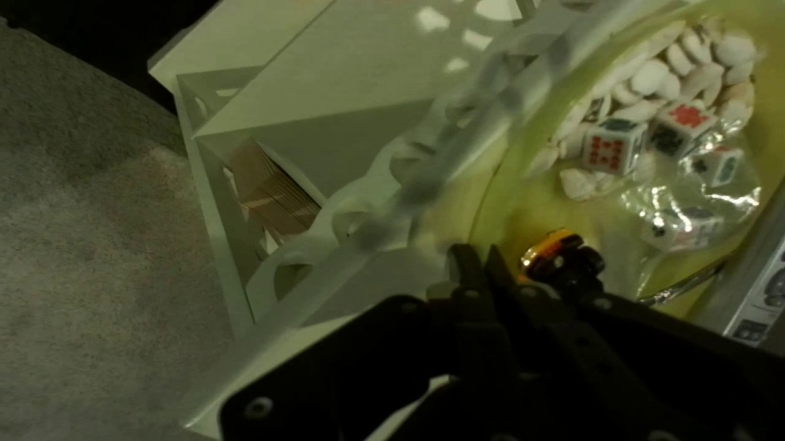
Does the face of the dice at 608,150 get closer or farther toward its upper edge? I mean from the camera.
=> Closer.
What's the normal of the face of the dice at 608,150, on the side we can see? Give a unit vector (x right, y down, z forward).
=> [-0.41, 0.57, -0.72]
